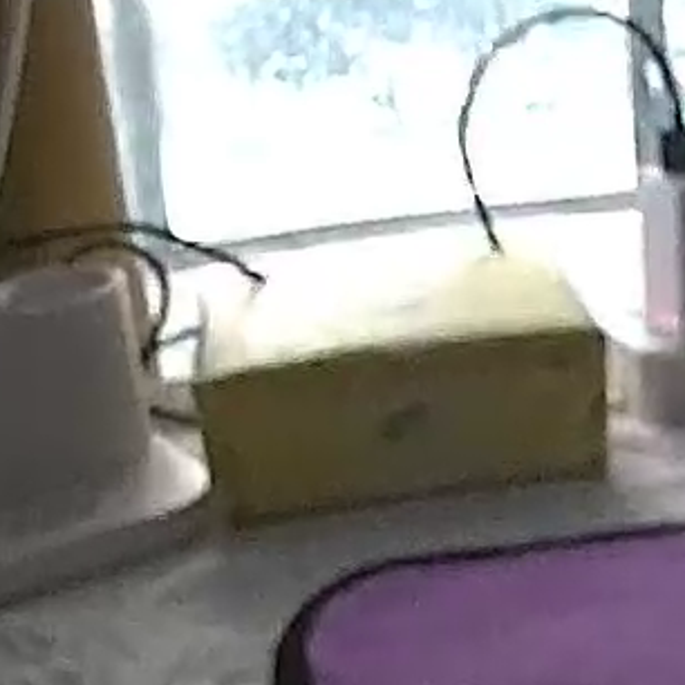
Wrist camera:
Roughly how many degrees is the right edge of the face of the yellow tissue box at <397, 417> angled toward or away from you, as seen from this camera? 6° away.
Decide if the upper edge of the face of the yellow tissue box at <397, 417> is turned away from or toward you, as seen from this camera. Toward.
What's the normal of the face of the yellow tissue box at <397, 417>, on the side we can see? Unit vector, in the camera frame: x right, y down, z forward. (0.06, 0.25, -0.97)
